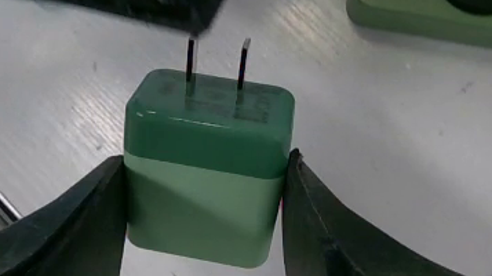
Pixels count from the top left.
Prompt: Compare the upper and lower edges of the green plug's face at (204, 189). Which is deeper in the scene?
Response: the lower edge

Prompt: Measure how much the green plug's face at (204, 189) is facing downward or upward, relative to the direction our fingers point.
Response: upward by 22°

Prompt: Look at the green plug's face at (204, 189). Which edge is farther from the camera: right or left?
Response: the left edge

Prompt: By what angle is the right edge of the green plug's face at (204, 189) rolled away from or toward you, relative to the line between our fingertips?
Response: toward me by 8°

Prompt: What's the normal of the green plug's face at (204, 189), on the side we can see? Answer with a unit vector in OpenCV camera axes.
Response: [-0.11, 0.52, -0.85]

